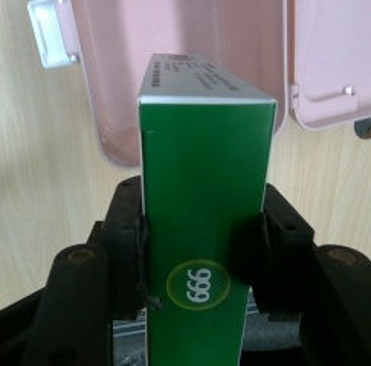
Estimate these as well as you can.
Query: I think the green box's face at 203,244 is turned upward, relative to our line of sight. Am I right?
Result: no
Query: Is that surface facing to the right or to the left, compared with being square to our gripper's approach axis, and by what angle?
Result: 2° to the right
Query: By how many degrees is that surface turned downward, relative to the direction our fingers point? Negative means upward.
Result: 3
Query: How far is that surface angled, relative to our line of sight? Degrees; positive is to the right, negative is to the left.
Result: 9
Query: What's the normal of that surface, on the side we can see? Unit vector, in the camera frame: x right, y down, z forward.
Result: [0.09, 0.35, -0.93]
